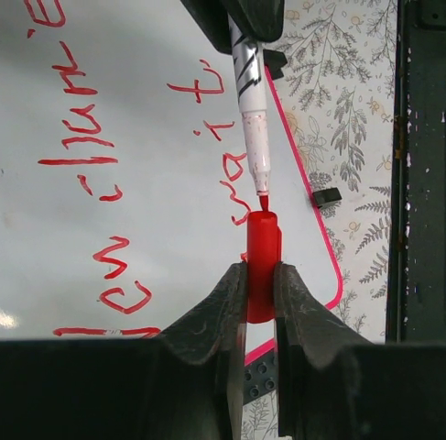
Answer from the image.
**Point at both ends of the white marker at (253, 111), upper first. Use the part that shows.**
(241, 16) and (264, 196)

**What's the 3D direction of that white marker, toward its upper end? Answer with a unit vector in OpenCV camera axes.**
(-0.15, -0.97, -0.21)

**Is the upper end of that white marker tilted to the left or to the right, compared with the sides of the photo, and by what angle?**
7 degrees left

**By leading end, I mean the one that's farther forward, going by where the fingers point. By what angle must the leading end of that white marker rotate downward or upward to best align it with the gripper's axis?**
turn it 54 degrees down

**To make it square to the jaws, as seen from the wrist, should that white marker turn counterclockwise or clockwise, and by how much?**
turn it 9 degrees CW

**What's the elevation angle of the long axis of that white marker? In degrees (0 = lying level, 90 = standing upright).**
19 degrees

